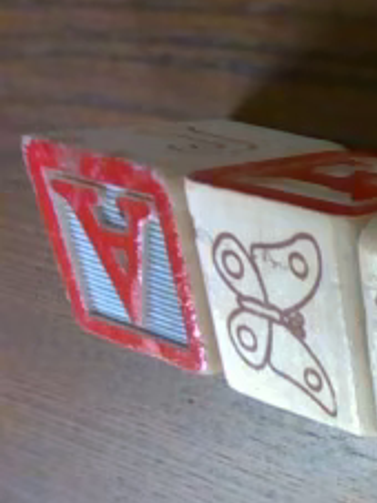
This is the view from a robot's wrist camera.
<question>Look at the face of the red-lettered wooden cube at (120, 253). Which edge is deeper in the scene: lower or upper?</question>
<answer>The lower edge.</answer>
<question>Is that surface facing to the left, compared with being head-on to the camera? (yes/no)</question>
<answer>Yes.</answer>
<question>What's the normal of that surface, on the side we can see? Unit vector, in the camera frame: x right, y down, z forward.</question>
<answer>x=-0.83, y=0.27, z=-0.49</answer>
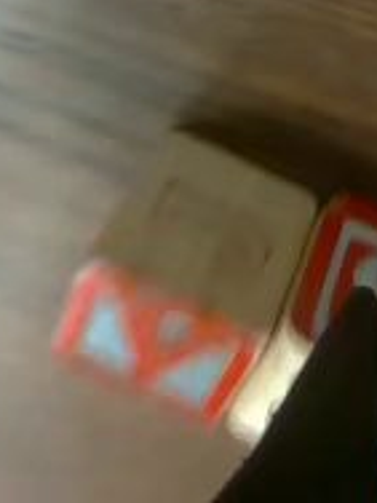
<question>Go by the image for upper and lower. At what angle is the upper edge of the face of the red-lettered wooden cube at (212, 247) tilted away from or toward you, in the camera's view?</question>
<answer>32° away from me.</answer>
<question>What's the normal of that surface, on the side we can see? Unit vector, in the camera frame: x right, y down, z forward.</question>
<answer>x=0.19, y=-0.52, z=-0.83</answer>
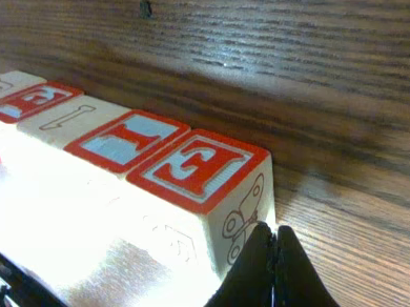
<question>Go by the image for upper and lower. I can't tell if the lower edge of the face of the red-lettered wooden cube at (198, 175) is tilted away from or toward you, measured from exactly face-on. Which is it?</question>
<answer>Toward me.</answer>
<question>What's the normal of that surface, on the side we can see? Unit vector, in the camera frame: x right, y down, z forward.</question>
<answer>x=-0.15, y=-0.80, z=-0.57</answer>
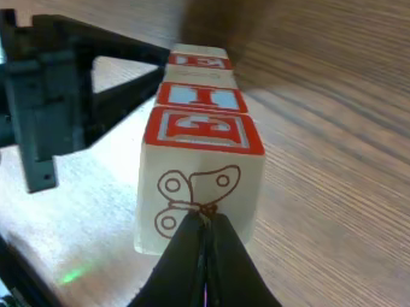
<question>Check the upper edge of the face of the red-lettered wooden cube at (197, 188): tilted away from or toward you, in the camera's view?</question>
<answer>Toward me.</answer>
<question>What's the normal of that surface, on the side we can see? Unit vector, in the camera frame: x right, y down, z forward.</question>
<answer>x=0.10, y=0.33, z=-0.94</answer>
